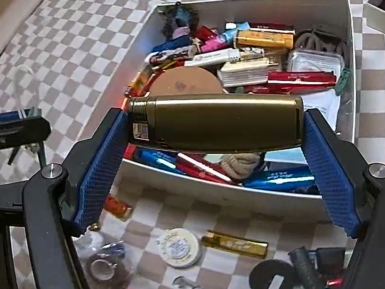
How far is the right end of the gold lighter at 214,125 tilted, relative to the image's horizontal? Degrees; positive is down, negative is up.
1
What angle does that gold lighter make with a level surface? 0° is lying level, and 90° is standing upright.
11°
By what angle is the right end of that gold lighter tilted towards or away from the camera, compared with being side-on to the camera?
7° towards
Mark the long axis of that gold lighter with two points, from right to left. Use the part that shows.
305,124 and 124,120
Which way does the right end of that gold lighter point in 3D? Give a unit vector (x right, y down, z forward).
x=0.98, y=0.04, z=-0.18
